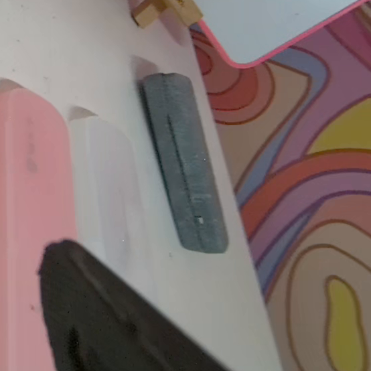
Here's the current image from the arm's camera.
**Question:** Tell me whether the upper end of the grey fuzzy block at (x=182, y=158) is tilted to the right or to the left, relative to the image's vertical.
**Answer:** left

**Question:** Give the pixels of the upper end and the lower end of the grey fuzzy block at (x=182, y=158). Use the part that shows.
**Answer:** (x=161, y=73) and (x=207, y=253)

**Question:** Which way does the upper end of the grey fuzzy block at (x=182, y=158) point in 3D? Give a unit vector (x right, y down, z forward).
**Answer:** x=-0.13, y=-0.99, z=-0.01

